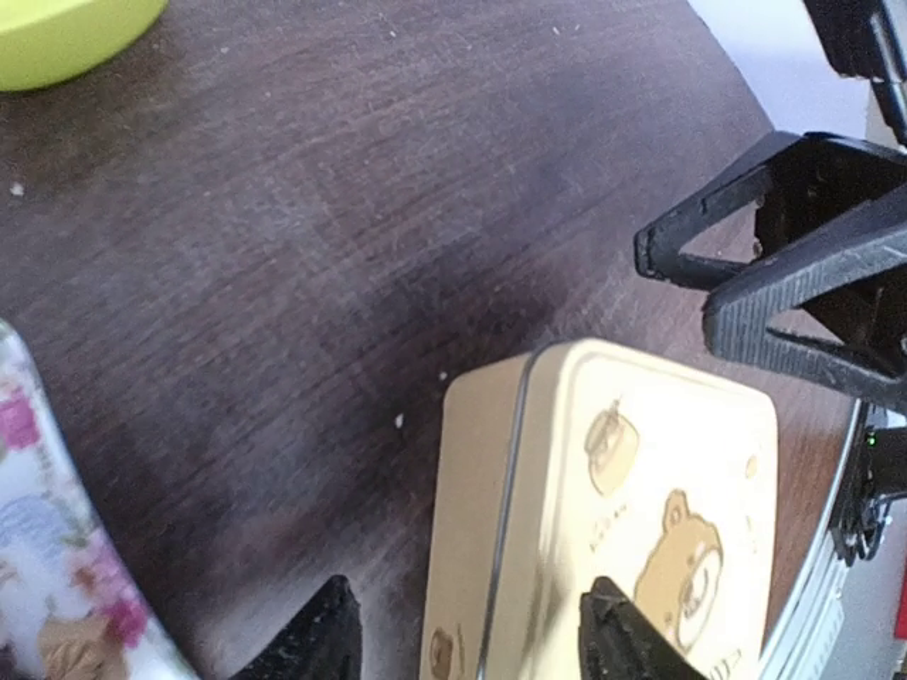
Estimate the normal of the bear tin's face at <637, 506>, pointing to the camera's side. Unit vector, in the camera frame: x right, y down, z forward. x=0.45, y=-0.15, z=-0.88
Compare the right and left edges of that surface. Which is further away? right
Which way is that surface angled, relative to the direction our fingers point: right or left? right
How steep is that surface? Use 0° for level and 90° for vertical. 3 deg
